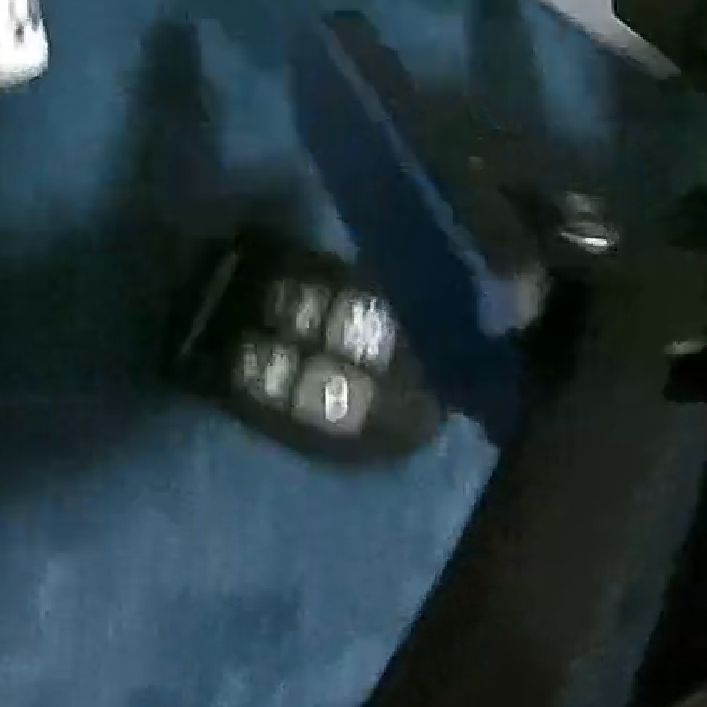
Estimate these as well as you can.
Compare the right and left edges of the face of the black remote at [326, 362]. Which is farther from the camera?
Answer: right
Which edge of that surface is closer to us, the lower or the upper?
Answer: upper
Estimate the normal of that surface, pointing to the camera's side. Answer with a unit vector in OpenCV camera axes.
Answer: (0.60, 0.20, -0.77)
